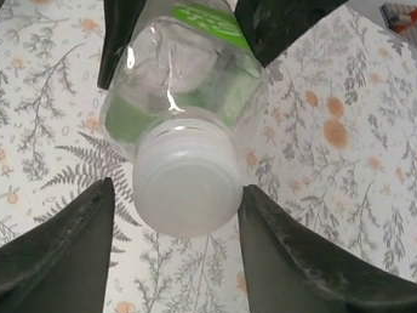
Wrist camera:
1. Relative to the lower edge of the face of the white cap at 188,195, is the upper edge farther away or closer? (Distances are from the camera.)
Closer
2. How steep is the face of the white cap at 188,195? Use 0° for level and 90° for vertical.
51 deg
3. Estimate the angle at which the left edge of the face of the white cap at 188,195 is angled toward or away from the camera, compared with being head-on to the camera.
8 deg toward
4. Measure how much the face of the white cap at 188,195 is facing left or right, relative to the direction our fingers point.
6 deg right
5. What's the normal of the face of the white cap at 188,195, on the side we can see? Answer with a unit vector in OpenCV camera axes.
[0.15, 0.50, -0.86]
